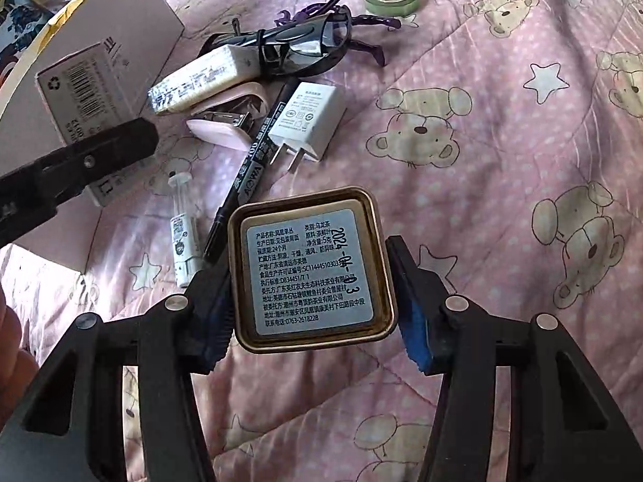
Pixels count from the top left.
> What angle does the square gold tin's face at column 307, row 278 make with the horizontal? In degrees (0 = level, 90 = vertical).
10 degrees
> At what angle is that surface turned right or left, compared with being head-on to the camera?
11 degrees left
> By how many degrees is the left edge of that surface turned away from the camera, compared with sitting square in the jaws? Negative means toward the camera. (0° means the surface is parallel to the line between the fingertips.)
9
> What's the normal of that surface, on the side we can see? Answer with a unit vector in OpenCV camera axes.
(-0.14, -0.22, -0.96)
